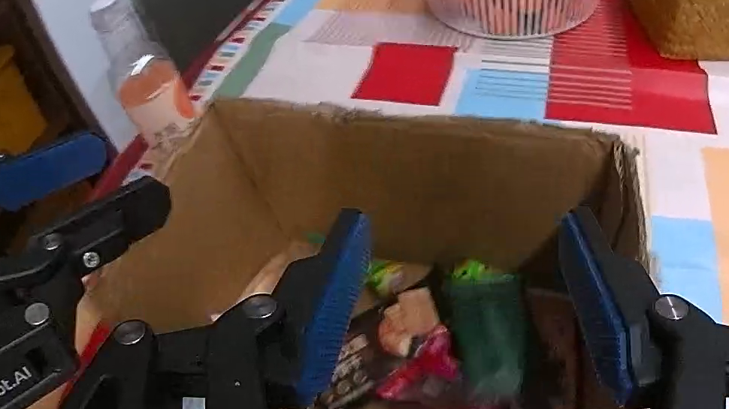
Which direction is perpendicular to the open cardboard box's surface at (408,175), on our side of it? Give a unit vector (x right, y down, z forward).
(-0.33, 0.77, -0.54)

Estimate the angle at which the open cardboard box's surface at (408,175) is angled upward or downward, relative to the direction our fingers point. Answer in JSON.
{"direction": "down", "degrees": 24}

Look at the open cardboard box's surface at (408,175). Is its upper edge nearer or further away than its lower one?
Nearer

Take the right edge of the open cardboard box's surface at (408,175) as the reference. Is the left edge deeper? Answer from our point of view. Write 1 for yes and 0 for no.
1

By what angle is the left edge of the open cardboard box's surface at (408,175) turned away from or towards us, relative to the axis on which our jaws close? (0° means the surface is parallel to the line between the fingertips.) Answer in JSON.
{"direction": "away", "degrees": 11}

